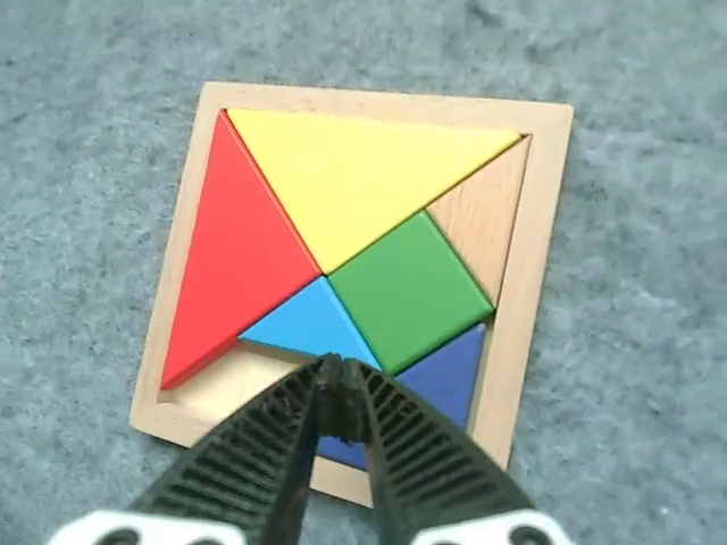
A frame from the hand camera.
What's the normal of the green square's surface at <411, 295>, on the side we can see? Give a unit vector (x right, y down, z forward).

x=-0.33, y=-0.11, z=-0.94

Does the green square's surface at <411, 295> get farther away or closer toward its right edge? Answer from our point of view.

Closer

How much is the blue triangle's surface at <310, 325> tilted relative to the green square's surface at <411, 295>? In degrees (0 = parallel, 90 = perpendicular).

2 degrees

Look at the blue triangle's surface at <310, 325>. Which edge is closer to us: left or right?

The right edge

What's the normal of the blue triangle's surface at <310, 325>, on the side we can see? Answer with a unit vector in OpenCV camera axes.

x=-0.33, y=-0.08, z=-0.94

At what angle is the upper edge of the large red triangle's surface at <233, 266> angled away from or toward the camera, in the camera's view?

8 degrees away from the camera

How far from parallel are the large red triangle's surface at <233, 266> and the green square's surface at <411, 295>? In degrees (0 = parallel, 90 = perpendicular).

1 degree

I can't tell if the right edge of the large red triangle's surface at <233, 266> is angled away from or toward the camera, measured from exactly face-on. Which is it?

Toward the camera

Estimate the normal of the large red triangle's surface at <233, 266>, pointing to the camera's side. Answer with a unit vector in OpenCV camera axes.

x=-0.34, y=-0.11, z=-0.93

